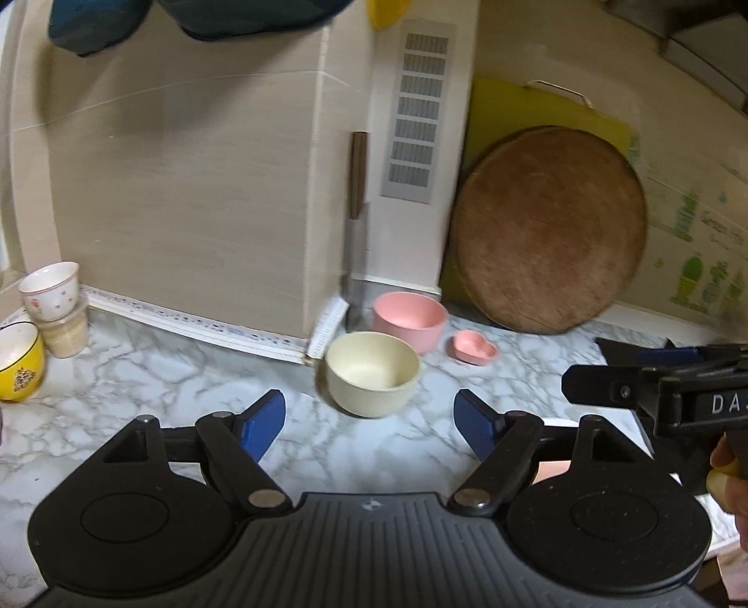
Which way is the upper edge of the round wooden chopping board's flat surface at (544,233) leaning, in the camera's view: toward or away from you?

Toward.

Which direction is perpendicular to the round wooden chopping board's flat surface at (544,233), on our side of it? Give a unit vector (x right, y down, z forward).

[-0.08, 0.51, -0.85]

